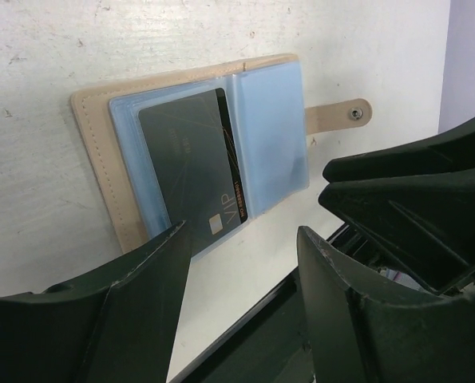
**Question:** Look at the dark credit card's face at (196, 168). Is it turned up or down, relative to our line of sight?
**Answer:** Down

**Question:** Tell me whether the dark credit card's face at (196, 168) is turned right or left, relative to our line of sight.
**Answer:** Right

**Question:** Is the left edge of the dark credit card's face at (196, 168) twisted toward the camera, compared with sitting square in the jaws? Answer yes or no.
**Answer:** Yes

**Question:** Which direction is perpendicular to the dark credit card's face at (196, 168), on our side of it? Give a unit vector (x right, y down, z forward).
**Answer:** [0.69, 0.17, -0.70]

